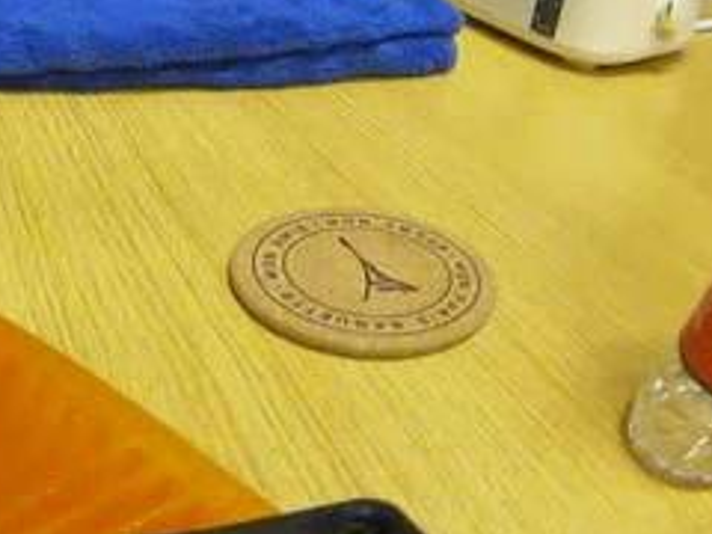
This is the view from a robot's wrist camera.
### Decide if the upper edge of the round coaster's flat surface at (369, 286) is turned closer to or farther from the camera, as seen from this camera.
Farther

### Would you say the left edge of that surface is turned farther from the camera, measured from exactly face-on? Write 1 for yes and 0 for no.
0

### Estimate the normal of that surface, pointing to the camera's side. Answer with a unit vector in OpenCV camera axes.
(0.20, -0.82, -0.54)

